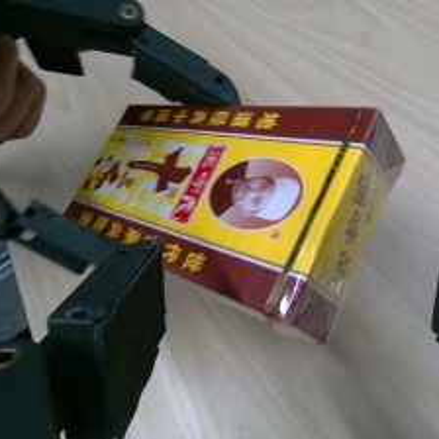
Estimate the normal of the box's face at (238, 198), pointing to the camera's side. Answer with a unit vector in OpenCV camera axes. [-0.57, -0.44, -0.70]
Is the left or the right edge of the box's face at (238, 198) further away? Left.
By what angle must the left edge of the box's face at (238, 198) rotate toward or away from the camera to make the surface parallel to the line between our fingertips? Turn it 31° toward the camera.
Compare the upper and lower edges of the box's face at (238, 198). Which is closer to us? Lower.
